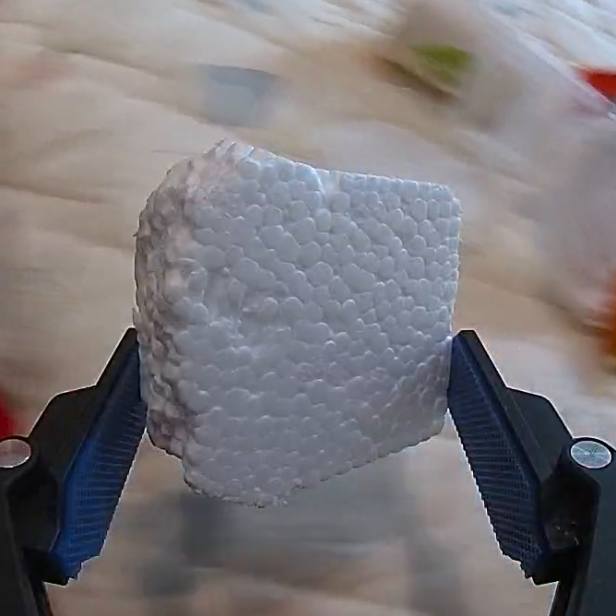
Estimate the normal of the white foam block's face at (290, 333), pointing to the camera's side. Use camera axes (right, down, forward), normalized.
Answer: [0.39, 0.15, -0.91]
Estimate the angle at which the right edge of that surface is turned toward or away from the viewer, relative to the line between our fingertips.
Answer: 21 degrees away.
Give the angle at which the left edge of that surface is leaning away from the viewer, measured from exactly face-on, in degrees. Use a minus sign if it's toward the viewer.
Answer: -21
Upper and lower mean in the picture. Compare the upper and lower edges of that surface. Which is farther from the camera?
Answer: Lower.
